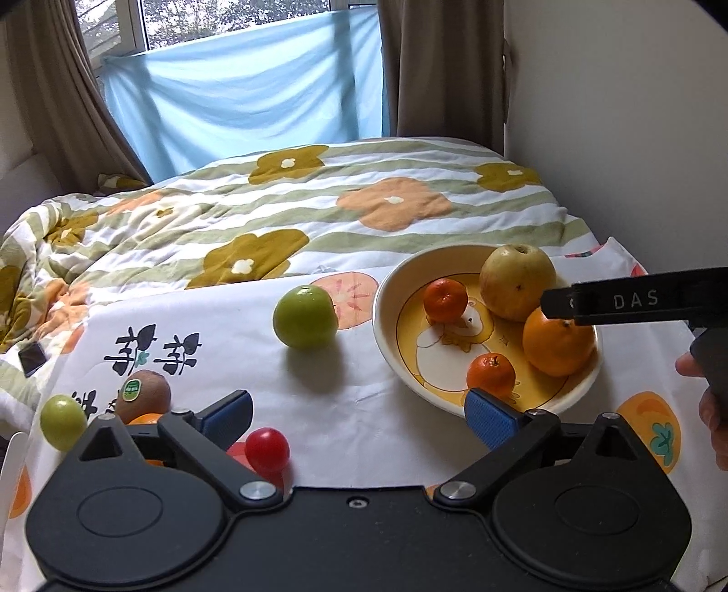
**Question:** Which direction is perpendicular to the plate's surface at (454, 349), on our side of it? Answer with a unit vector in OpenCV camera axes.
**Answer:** (-0.06, -0.73, -0.69)

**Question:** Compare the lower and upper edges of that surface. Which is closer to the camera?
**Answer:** the lower edge

